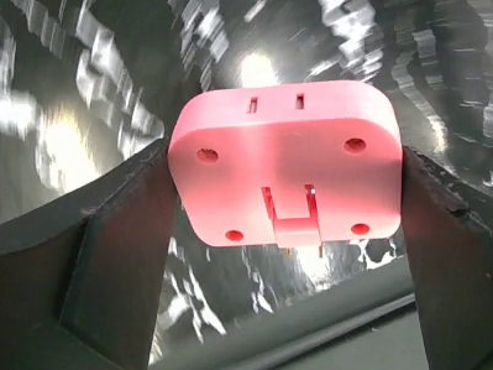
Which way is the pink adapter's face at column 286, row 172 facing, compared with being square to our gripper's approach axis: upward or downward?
Up.

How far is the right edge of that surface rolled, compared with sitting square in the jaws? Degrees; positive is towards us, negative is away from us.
0

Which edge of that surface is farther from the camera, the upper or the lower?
The lower edge.

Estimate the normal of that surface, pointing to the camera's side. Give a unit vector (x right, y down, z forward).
(-0.07, 0.74, -0.66)

